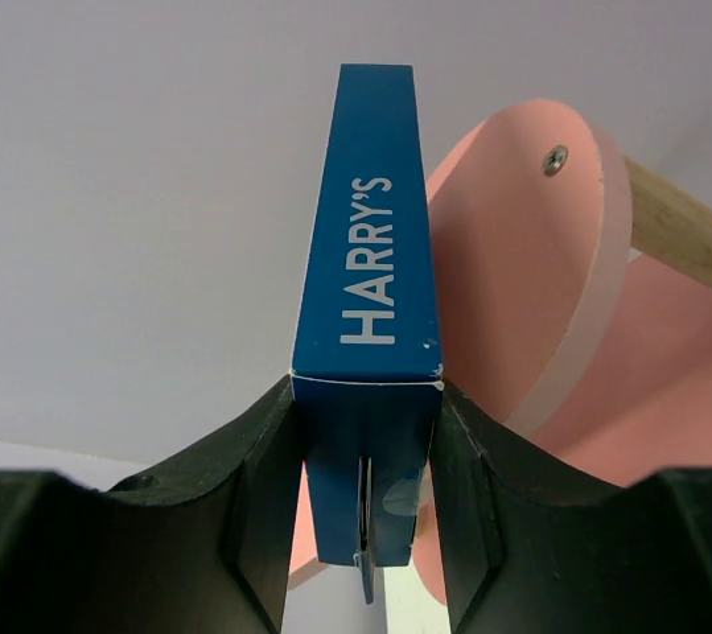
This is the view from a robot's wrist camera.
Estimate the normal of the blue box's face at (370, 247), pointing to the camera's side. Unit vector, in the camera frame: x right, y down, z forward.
(0.00, -0.69, -0.72)
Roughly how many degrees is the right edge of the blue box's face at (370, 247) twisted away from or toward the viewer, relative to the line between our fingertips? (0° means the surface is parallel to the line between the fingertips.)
0 degrees
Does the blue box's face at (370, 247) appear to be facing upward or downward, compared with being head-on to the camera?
up
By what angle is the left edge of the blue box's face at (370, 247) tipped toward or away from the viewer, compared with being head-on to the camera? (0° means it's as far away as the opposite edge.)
toward by 1 degree
